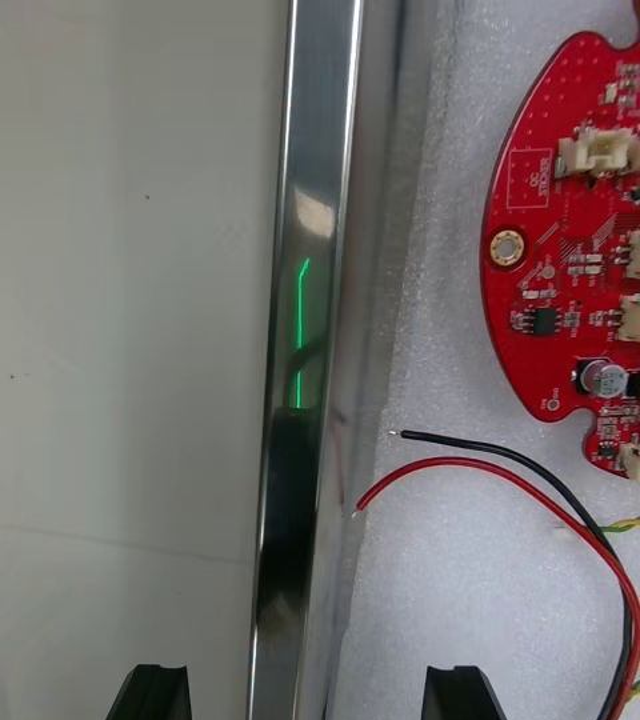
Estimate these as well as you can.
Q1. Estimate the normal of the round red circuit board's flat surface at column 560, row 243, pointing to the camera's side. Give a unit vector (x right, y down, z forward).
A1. (-0.06, 0.18, -0.98)

